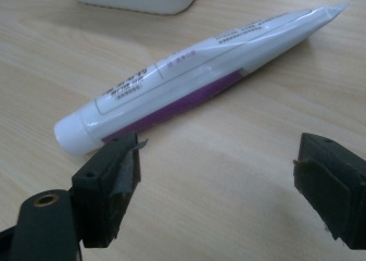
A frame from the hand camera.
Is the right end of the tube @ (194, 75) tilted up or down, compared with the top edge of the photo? up
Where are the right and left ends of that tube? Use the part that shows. (346, 2) and (58, 142)
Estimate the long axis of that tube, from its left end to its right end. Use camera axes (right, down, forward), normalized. [0.90, -0.44, -0.04]
